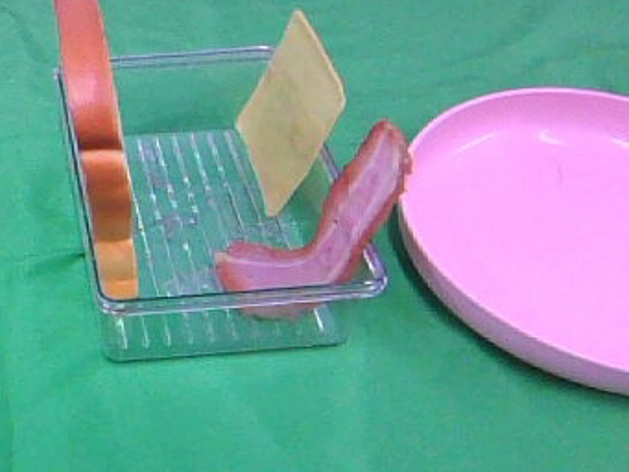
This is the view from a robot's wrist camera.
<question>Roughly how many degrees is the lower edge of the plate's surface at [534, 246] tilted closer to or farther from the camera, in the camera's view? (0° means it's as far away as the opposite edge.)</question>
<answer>closer to the camera by 47°</answer>
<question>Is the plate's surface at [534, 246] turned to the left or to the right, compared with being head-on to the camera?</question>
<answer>to the right</answer>
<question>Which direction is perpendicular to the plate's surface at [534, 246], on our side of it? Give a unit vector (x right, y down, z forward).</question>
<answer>(0.21, -0.70, -0.68)</answer>
